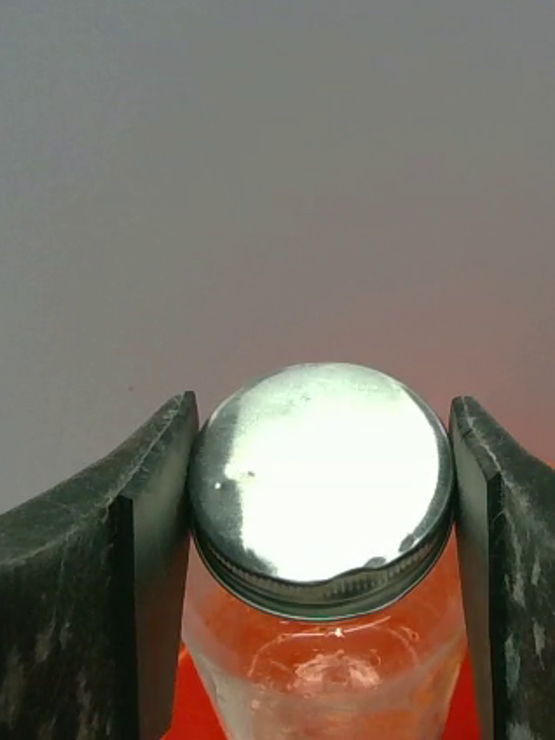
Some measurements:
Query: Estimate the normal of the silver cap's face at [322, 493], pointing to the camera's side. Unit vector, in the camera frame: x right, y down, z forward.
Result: (-0.09, -0.62, -0.78)
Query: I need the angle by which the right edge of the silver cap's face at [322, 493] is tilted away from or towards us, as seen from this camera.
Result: Towards by 3°
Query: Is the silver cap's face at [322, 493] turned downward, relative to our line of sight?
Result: No
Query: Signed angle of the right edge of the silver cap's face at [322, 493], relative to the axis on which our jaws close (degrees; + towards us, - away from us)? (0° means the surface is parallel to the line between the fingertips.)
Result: -1
